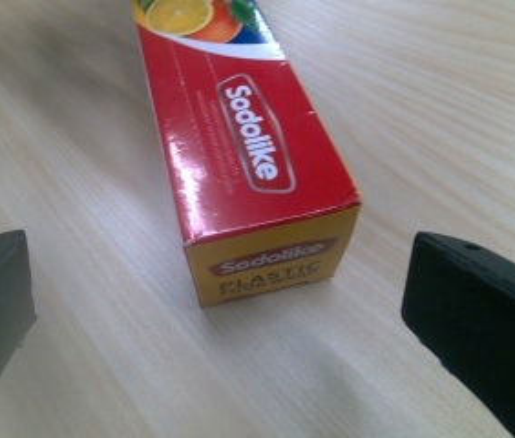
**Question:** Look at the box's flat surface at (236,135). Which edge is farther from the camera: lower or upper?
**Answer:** upper

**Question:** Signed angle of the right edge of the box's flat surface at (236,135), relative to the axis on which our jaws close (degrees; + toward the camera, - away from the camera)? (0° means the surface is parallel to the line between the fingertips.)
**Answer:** 9

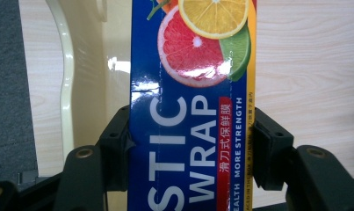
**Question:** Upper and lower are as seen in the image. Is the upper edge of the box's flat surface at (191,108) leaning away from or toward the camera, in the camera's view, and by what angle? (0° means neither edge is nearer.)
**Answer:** 0 deg

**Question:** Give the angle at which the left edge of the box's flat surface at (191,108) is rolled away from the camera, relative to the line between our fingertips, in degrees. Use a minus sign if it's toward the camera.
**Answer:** 0

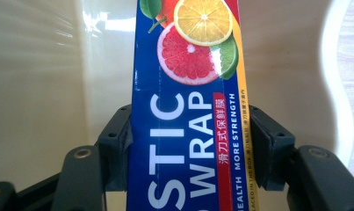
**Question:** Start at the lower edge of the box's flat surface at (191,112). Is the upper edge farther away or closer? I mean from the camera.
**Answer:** farther away

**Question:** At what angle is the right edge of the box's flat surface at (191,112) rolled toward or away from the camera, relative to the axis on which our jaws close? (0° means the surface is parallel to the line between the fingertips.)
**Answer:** 0 deg

